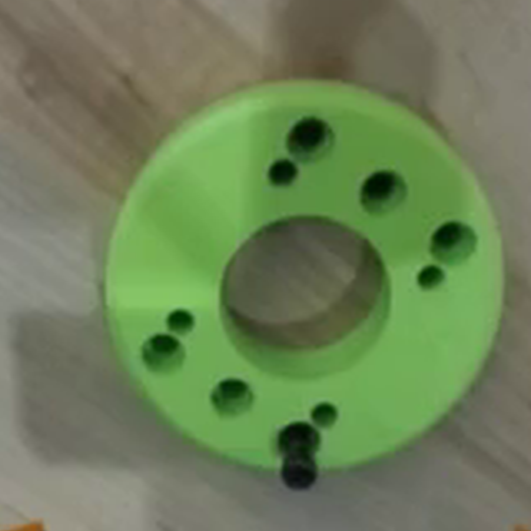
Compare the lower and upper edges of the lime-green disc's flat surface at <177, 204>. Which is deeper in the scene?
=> the lower edge
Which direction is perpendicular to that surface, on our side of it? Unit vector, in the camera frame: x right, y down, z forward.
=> [0.02, 0.29, -0.96]
